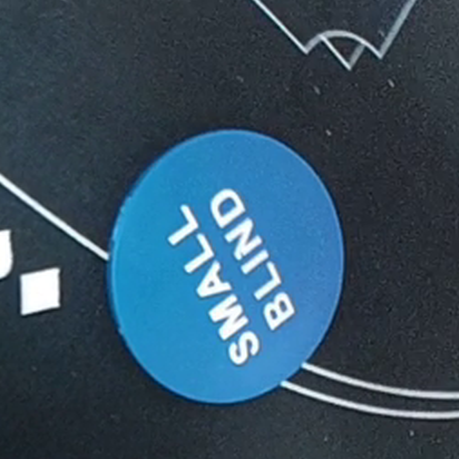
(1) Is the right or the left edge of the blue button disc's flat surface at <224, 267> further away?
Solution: right
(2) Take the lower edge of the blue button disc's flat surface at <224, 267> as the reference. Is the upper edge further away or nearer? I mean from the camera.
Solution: nearer
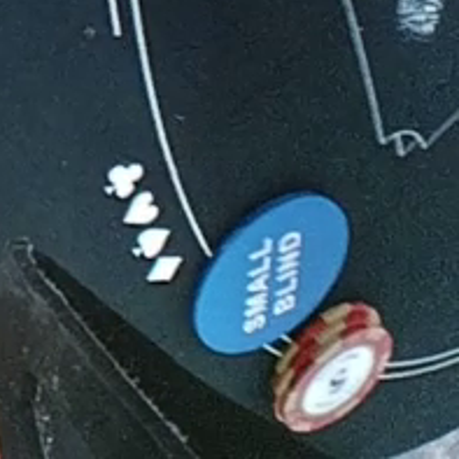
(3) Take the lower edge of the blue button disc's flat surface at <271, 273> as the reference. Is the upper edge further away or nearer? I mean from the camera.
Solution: nearer
